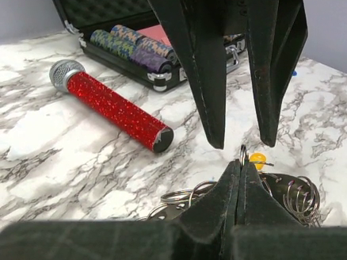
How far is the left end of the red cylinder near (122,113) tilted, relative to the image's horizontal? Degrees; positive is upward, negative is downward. 35
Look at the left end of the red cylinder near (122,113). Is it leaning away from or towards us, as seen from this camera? away
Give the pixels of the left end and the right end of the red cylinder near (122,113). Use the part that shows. (70,76) and (168,146)
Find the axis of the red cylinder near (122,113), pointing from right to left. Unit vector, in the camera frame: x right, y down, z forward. (-0.69, -0.47, 0.55)
